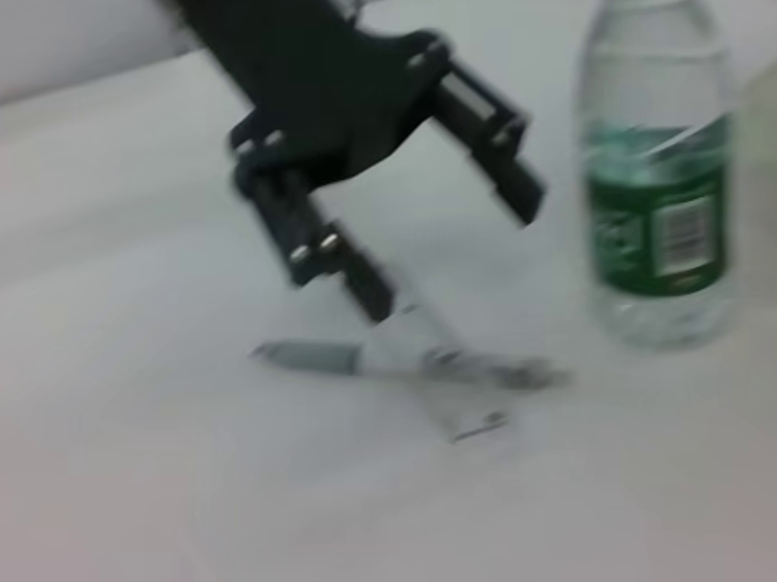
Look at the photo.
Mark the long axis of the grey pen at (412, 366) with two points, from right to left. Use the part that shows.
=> (570, 377) and (254, 356)
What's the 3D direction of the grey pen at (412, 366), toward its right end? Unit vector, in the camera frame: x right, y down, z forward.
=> x=0.93, y=0.04, z=-0.35
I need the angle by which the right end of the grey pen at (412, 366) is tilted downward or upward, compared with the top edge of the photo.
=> 4 degrees down.
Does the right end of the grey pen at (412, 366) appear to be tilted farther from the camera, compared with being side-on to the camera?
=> Nope.
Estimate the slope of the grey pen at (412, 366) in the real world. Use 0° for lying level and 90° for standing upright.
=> 0 degrees.
